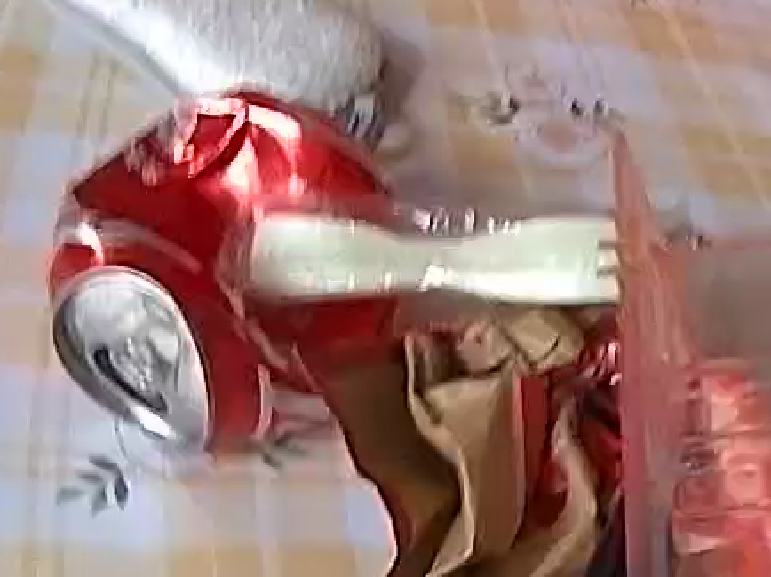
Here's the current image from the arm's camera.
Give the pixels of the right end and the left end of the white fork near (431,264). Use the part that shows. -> (619,272) and (244,254)
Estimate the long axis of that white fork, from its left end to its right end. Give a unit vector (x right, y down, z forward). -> x=0.99, y=0.04, z=-0.13
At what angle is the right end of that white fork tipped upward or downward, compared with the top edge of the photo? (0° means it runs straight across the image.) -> 3 degrees downward.
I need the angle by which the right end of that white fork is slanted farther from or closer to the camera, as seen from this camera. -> 5 degrees closer to the camera.
